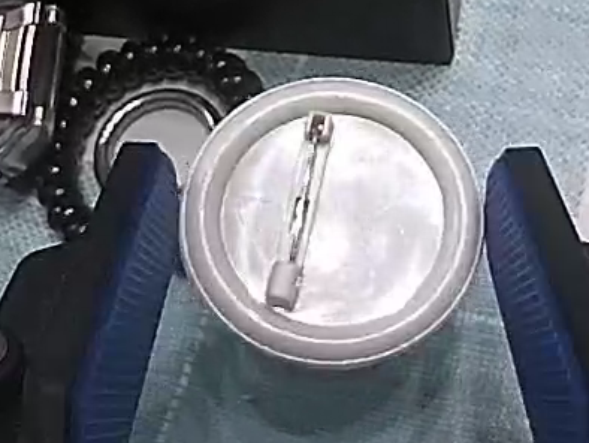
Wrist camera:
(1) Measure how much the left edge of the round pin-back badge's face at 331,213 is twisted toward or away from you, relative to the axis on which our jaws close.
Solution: 3 degrees away from me
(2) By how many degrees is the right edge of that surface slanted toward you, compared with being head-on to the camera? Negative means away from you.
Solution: 4
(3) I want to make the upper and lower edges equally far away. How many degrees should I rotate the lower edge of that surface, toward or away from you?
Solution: turn it 11 degrees away from me
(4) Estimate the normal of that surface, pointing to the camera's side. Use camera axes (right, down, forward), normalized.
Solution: [-0.10, -0.19, -0.98]
